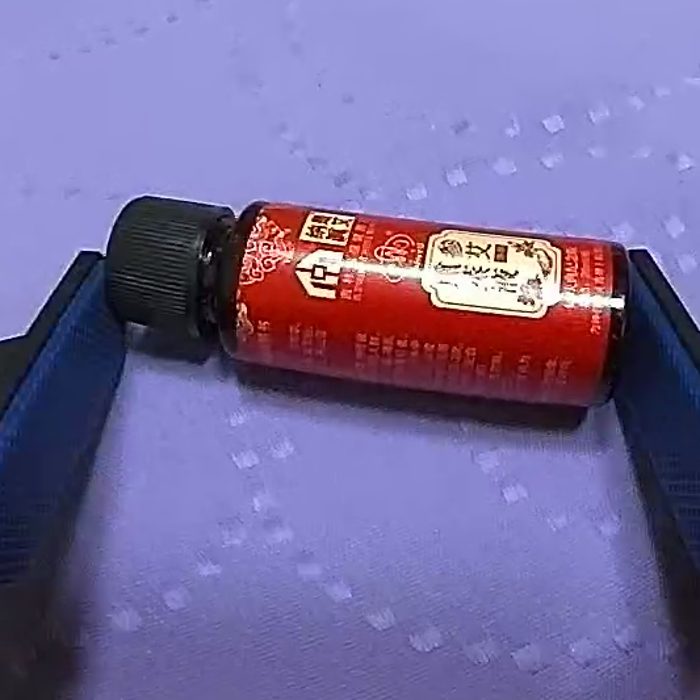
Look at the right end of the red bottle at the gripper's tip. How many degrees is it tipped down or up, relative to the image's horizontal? 10° down.
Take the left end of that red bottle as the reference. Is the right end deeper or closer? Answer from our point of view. Closer.
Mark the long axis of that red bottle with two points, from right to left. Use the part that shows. (x=622, y=333) and (x=108, y=246)
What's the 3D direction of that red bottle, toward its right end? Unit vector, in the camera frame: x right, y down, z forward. [0.97, 0.18, -0.16]
